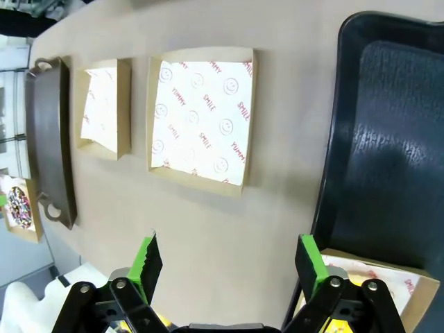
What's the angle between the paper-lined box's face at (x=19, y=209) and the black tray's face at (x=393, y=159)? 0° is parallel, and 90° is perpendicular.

22 degrees.

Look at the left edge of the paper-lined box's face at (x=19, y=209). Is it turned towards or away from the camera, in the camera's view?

Away.

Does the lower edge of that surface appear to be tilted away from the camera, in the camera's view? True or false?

True.

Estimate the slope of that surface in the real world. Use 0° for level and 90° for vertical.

23 degrees.

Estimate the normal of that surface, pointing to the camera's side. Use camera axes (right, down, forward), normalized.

x=-0.15, y=0.11, z=-0.98

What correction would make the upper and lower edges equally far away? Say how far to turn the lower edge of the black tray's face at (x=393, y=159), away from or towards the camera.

Turn it towards the camera by 9 degrees.

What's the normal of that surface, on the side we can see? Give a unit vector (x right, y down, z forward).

x=-0.50, y=0.19, z=-0.85

